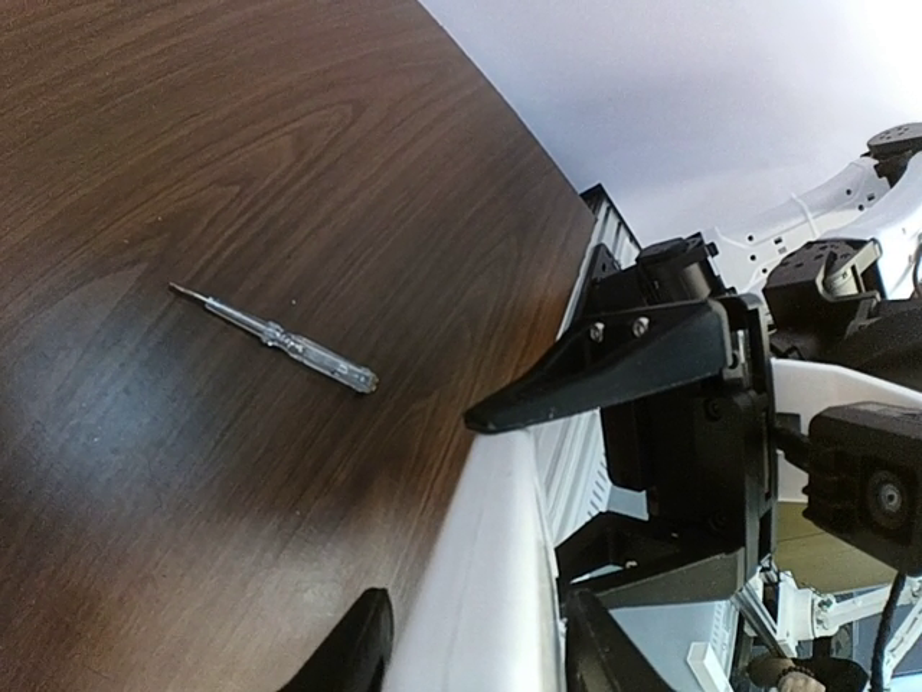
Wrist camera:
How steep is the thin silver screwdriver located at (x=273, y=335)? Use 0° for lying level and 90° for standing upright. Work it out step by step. Ends: left (x=170, y=282); right (x=376, y=386)
Axis, right to left (right, down, forward): x=-0.76, y=-0.43, z=-0.48
Up: x=0.67, y=-0.30, z=-0.67
Result: 3 degrees
